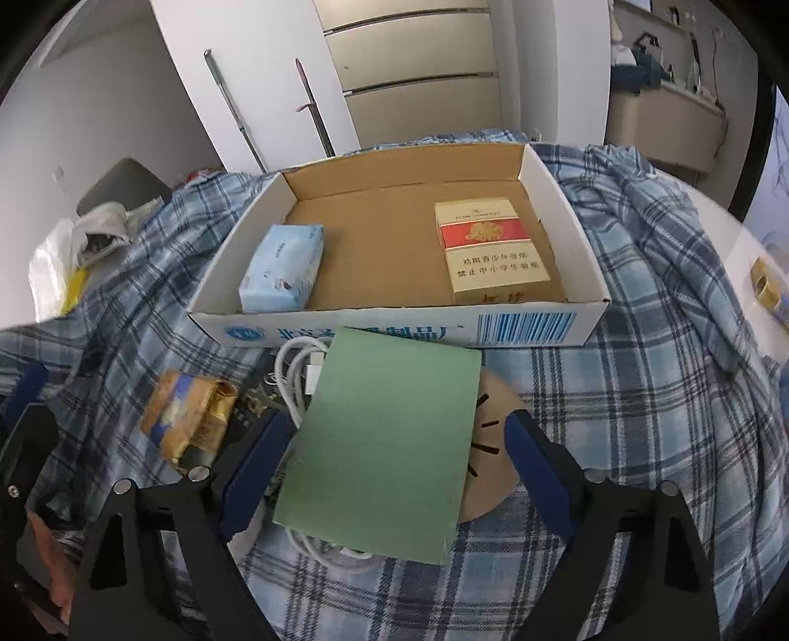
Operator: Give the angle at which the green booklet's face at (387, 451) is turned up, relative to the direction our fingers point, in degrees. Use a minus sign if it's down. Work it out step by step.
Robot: Normal (right, down, forward): (-0.03, -0.53, -0.84)
Fingers: (0.00, -0.23, 0.97)
Result: 46
